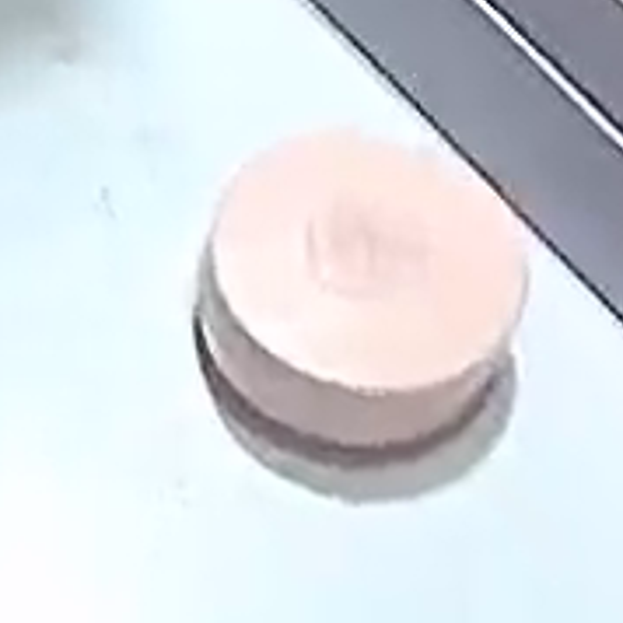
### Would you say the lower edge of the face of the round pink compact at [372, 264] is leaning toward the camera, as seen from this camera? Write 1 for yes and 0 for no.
1

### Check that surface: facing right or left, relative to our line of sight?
Right.

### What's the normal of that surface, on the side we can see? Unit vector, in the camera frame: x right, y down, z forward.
[0.14, -0.49, -0.86]

